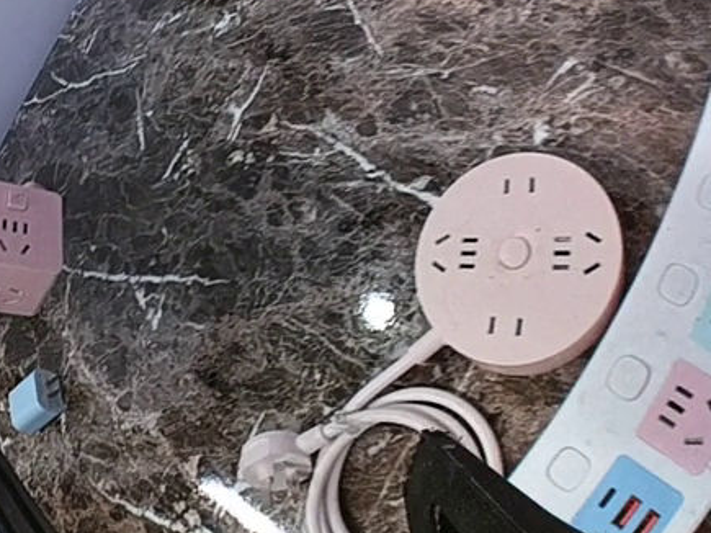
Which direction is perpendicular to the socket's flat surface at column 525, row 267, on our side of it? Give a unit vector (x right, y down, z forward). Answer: x=-0.46, y=-0.31, z=-0.83
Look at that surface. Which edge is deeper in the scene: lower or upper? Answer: upper
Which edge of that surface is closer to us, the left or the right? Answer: right
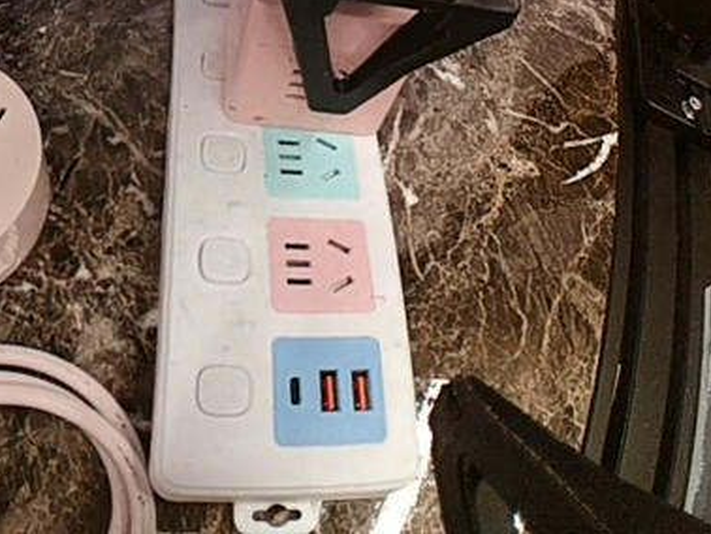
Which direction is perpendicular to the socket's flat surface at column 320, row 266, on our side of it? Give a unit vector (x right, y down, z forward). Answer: x=0.29, y=-0.43, z=-0.86
